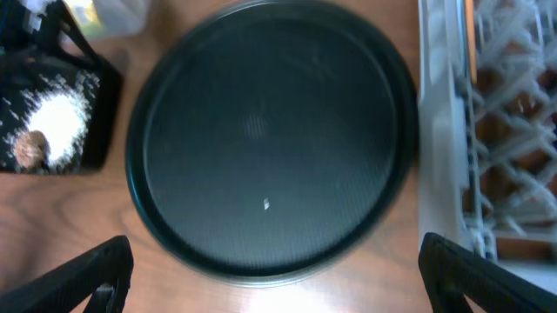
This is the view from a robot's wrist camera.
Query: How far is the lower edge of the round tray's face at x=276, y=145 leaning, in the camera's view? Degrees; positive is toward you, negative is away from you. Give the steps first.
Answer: Normal (right, down, forward): (-0.26, -0.25, -0.93)
Result: 17
